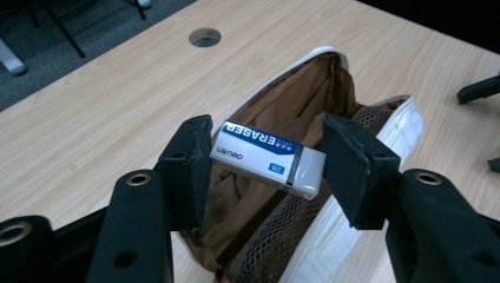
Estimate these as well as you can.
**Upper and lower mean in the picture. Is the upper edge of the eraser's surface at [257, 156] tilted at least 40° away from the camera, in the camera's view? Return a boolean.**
false

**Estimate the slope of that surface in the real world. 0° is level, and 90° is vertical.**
13°

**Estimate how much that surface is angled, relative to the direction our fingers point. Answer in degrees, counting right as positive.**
0

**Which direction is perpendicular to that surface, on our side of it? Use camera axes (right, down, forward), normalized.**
(0.00, -0.34, -0.94)

